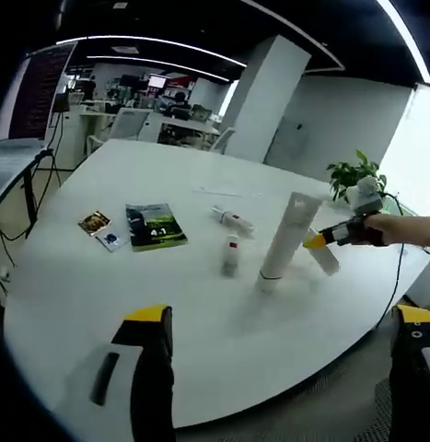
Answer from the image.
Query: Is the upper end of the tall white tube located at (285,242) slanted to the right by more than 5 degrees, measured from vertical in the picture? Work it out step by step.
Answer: Ends: upper (309,194); lower (261,289)
Result: yep
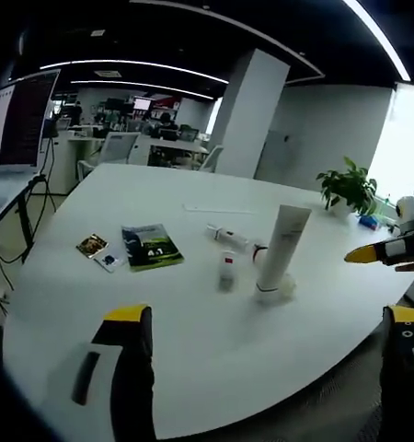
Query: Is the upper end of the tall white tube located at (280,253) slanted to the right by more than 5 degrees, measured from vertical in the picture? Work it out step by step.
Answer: Ends: upper (297,204); lower (262,301)
Result: yep
